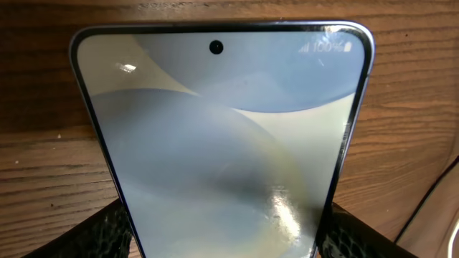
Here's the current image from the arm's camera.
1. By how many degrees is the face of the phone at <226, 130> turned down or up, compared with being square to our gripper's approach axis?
0 degrees.
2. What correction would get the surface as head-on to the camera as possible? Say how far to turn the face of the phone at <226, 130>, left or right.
0 degrees.
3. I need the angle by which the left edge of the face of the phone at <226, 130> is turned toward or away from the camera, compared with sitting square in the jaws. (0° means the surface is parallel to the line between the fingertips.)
Toward the camera by 1 degree.
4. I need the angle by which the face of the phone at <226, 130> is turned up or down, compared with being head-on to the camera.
Down by 26 degrees.
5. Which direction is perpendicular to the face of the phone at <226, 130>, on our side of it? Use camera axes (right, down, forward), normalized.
(0.01, 0.44, -0.90)
